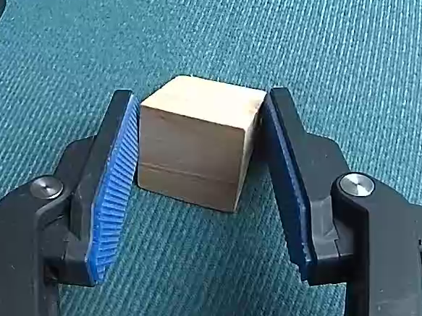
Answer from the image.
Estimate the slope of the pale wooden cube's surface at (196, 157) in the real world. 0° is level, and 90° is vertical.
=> 49 deg.
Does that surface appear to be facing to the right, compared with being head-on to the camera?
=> No.
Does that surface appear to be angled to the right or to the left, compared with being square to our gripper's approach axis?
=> Left.
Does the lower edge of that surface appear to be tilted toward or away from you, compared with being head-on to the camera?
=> Away.
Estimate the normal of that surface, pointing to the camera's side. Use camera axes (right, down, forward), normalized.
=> (-0.28, 0.50, -0.82)
